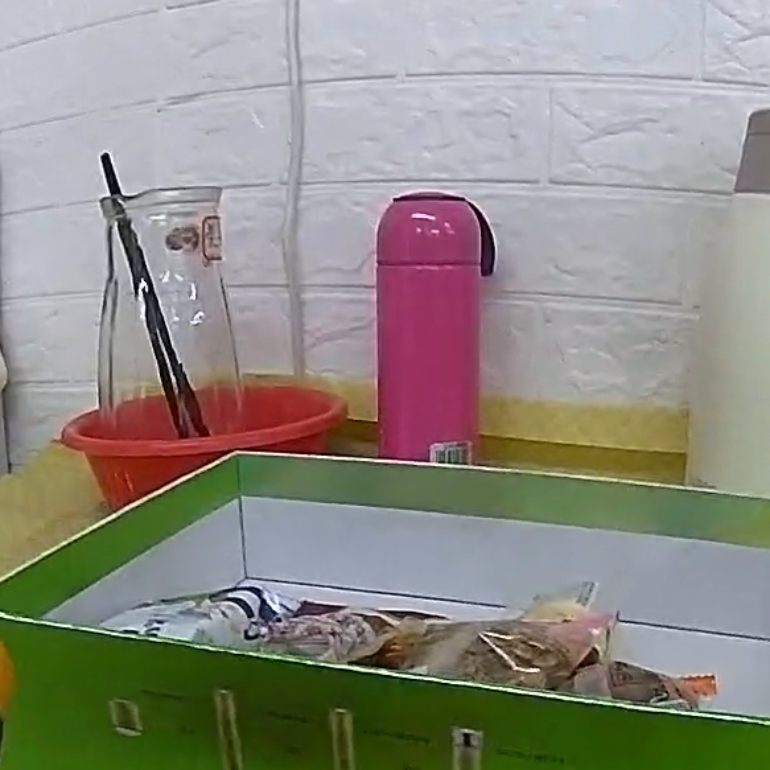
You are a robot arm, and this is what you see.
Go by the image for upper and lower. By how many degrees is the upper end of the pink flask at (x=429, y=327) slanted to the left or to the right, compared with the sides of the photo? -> right by 4 degrees
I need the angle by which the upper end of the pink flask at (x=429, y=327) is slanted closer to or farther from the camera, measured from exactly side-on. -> closer by 5 degrees
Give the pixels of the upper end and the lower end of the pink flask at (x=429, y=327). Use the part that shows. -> (x=439, y=193) and (x=421, y=462)
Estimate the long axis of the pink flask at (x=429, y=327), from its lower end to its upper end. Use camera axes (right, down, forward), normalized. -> (0.05, -0.99, -0.15)
